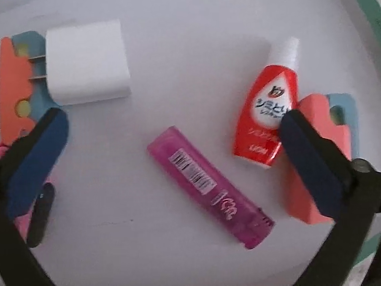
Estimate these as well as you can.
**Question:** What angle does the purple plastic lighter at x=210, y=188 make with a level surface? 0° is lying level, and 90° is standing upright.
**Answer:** 0 degrees

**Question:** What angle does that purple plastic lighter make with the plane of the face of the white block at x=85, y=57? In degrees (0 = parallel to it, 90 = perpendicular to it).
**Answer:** 7 degrees

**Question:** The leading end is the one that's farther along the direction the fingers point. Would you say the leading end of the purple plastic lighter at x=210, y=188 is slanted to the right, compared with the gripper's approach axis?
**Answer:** No

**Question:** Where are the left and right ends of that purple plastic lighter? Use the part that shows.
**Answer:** x=160, y=134 and x=264, y=238

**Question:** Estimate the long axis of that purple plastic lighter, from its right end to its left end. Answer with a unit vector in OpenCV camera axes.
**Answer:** (-0.67, -0.74, 0.04)

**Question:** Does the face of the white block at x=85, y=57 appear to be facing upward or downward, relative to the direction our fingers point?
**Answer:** Upward

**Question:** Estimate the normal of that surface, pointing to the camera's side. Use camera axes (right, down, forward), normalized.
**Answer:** (0.20, -0.07, -0.98)

